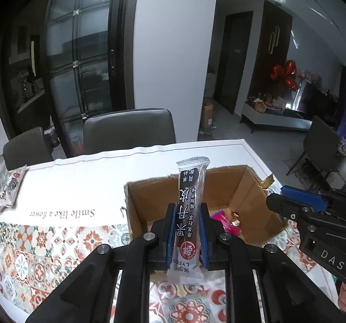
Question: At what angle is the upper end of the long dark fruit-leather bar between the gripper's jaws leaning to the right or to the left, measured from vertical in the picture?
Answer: Right by 4°

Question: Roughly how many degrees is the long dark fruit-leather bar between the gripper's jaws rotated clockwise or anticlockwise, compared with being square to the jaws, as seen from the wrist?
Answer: Clockwise by 5°

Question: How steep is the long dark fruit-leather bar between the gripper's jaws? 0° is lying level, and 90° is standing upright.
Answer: 23°

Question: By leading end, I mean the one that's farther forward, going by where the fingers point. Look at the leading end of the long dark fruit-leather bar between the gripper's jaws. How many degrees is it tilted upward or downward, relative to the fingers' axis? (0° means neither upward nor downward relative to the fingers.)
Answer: Up by 51°

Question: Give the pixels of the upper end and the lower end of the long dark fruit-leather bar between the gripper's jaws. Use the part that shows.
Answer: (x=192, y=155) and (x=183, y=284)

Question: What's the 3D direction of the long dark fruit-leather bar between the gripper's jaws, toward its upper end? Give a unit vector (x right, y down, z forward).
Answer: x=0.11, y=-0.90, z=0.43

